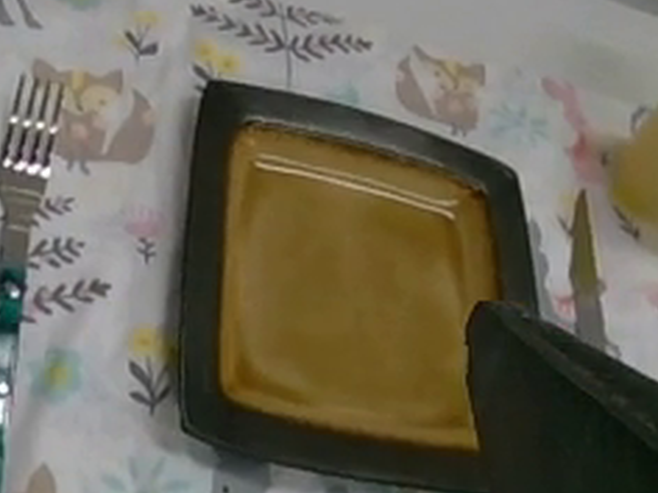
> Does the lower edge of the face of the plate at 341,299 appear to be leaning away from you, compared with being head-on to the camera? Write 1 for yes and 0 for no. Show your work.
Normal (right, down, forward): x=0.45, y=-0.40, z=-0.80
Result: 0
